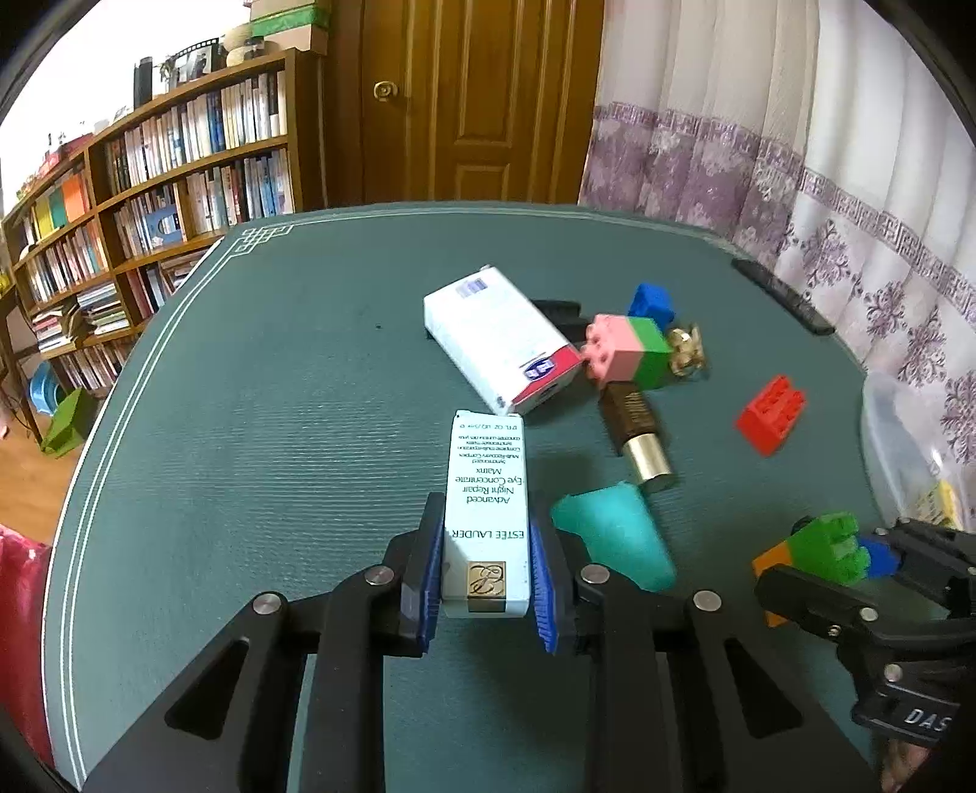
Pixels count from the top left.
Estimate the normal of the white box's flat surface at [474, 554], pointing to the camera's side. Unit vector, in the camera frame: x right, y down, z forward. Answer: (0.04, -0.60, -0.80)
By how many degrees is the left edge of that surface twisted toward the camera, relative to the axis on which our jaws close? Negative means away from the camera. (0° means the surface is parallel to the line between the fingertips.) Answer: 1
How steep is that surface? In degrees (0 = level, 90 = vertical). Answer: 8°
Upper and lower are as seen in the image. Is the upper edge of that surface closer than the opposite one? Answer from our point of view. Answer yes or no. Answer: No
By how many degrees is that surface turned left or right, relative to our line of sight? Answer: 0°
